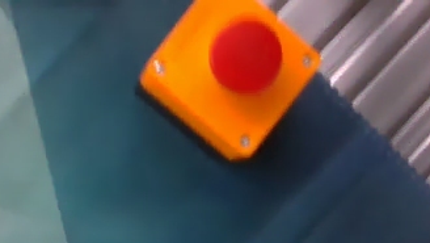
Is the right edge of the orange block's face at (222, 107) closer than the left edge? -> No
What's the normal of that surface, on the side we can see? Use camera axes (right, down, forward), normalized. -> (0.22, -0.10, -0.97)
